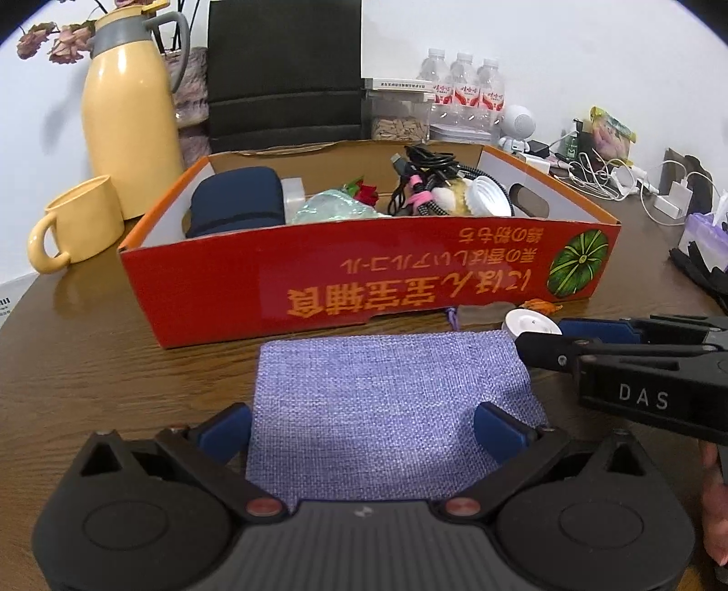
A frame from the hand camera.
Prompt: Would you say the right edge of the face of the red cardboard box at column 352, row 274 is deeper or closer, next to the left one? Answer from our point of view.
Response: Deeper.

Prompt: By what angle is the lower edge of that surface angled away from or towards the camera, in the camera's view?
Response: 35 degrees away.

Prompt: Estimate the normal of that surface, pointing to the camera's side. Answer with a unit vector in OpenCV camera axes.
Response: [0.20, 0.62, -0.76]

